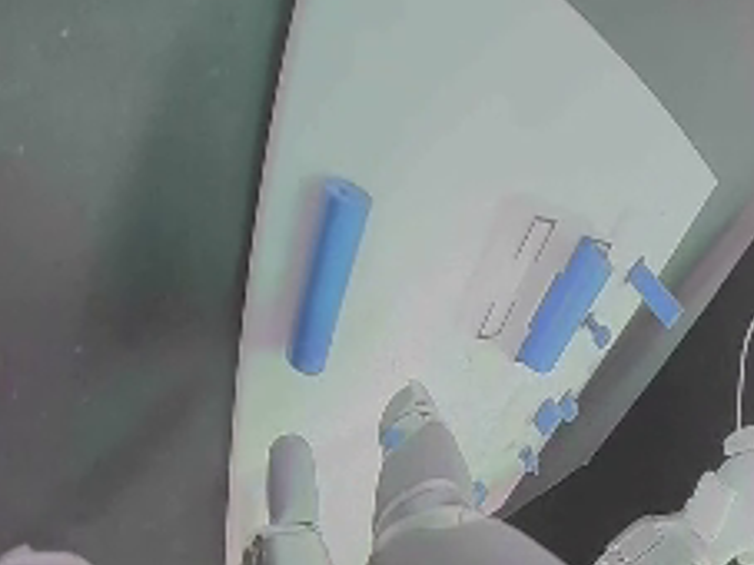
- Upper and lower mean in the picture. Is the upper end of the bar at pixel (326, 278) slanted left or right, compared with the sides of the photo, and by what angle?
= Right by 14 degrees
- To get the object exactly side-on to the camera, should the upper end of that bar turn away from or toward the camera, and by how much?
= Turn it away from the camera by 27 degrees
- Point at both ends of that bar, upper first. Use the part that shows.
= (352, 183) and (303, 373)
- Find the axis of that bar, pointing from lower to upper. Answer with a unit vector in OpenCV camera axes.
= [0.34, -0.84, -0.42]
